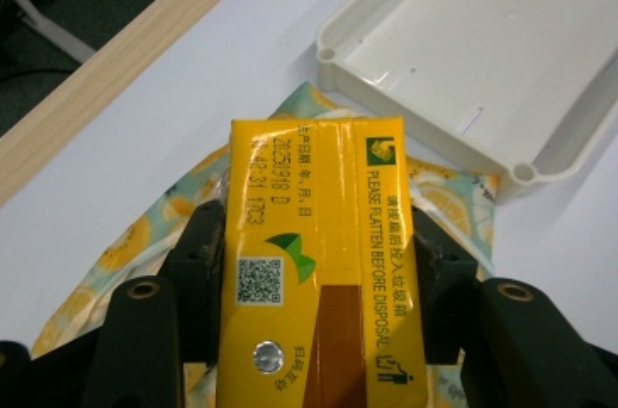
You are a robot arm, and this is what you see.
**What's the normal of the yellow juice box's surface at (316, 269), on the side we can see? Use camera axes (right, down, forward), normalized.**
(0.05, -0.31, -0.95)

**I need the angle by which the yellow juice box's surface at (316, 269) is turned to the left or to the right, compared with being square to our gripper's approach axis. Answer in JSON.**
{"direction": "left", "degrees": 3}

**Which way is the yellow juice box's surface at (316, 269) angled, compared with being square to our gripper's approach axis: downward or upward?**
up

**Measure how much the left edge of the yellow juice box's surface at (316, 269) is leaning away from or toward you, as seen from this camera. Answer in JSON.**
{"direction": "toward", "degrees": 4}

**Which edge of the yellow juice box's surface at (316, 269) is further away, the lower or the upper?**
the upper edge

